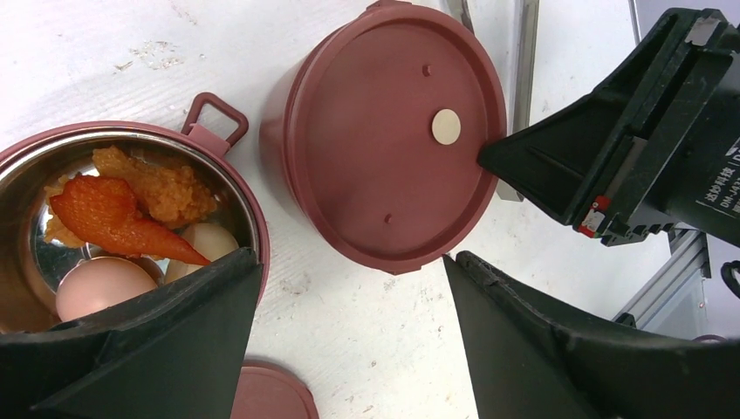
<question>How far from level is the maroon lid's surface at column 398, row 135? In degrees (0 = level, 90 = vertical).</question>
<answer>8°.</answer>
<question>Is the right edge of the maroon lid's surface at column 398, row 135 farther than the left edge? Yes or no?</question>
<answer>Yes.</answer>
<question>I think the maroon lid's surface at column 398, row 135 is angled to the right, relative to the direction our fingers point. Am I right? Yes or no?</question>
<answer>Yes.</answer>
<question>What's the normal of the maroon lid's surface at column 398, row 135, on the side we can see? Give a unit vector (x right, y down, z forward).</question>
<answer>(0.50, 0.25, -0.83)</answer>
